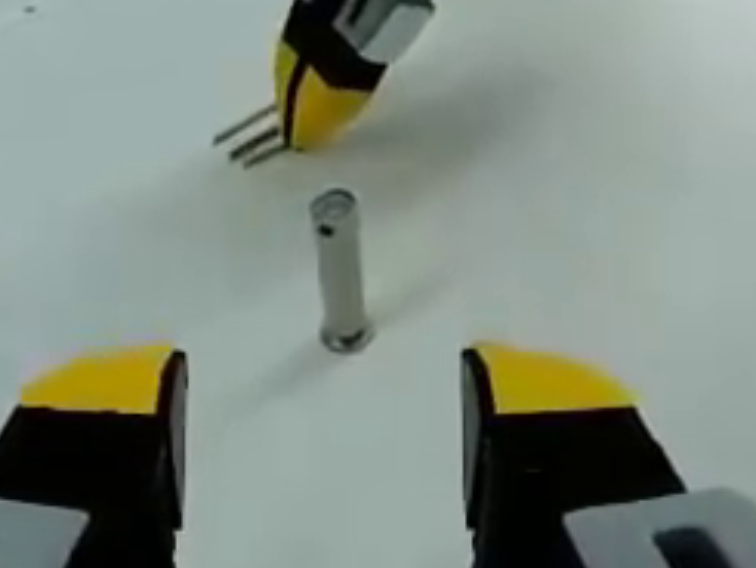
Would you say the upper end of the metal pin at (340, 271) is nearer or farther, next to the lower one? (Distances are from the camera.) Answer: nearer
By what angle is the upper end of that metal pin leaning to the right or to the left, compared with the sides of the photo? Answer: 5 degrees to the left
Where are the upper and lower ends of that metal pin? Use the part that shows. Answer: (332, 189) and (347, 353)
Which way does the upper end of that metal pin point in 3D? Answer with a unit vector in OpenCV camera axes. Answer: [-0.03, -0.67, -0.75]
